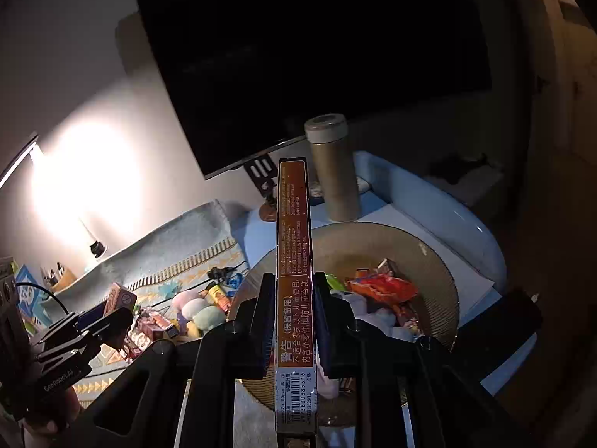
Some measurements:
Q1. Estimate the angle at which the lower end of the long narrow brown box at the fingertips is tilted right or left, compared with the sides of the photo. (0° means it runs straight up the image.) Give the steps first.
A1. Ends: lower 296,447; upper 293,157
Result: 1° right

